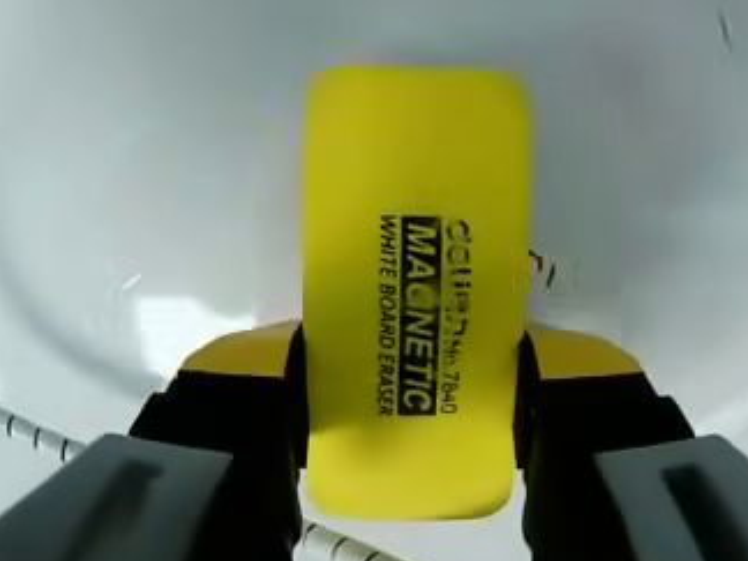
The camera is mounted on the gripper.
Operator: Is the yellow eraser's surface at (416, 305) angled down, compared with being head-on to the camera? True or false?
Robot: True
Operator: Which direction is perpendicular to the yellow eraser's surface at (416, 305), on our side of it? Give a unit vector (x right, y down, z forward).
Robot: x=-0.03, y=0.14, z=-0.99
